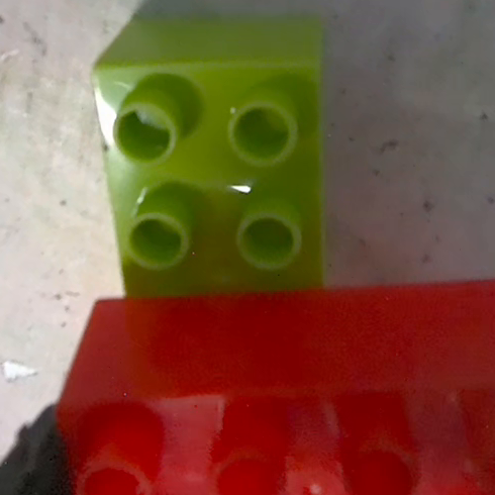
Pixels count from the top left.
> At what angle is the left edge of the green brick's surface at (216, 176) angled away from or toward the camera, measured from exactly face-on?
away from the camera by 3°
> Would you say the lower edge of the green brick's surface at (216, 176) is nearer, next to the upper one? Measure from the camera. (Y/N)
N
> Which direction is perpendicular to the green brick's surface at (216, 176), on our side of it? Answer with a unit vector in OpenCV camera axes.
[-0.01, 0.52, -0.85]
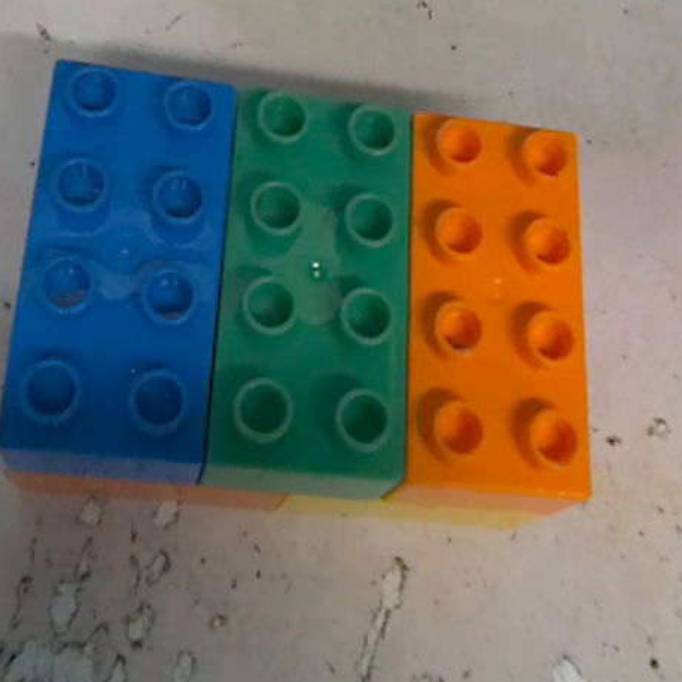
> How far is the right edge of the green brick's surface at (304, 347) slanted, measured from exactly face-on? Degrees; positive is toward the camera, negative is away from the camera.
-7
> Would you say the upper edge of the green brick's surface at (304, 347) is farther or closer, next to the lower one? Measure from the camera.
farther
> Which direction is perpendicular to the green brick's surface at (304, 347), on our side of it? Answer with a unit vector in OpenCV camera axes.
[0.15, -0.29, -0.95]
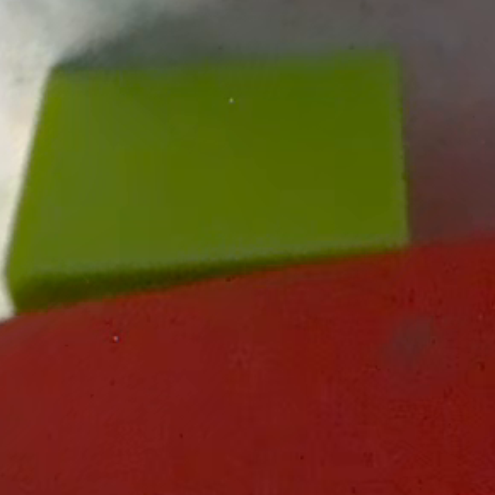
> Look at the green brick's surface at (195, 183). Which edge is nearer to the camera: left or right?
the right edge
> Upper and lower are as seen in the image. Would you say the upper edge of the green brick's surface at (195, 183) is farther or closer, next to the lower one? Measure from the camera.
farther
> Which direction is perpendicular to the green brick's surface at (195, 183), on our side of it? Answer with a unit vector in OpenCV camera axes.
[-0.09, -0.53, -0.85]
